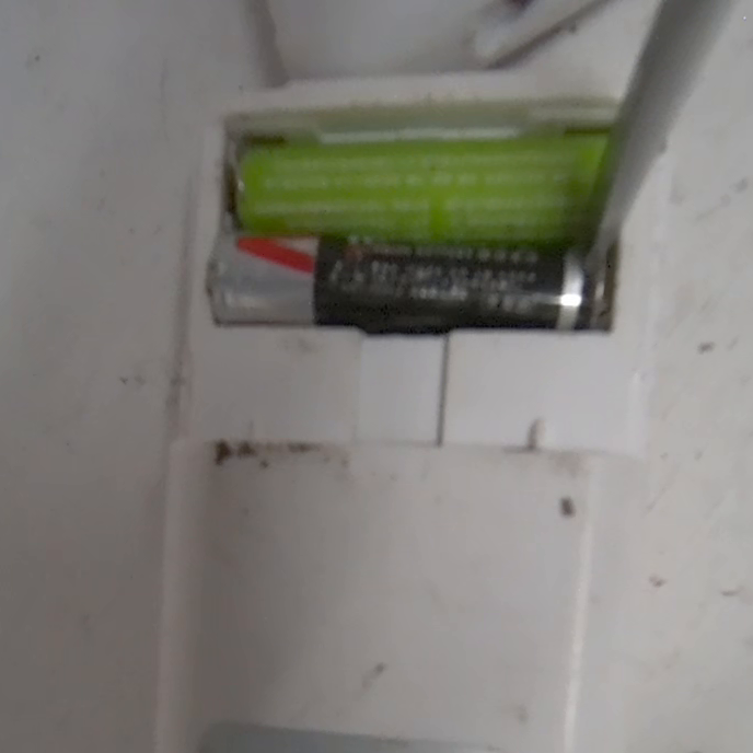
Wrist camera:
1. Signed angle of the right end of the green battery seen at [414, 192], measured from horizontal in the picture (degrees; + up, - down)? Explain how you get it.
Ends: right [599, 193]; left [234, 191]
Result: 0
